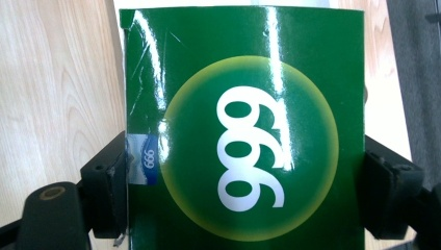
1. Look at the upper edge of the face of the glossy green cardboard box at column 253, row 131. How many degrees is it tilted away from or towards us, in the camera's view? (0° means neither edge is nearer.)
5° towards
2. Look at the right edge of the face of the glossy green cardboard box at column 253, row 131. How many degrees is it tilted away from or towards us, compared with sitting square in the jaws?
1° away
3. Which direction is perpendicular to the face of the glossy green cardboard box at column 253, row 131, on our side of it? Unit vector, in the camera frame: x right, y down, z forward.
[0.03, 0.06, -1.00]
